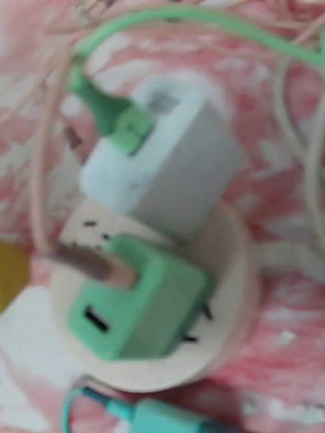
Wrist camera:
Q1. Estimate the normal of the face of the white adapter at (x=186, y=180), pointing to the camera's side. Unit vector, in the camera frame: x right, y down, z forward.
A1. x=0.68, y=0.48, z=-0.55

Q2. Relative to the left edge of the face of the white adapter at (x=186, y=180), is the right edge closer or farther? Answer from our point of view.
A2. Farther

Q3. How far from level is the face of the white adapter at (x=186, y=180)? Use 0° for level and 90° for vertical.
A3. 88 degrees

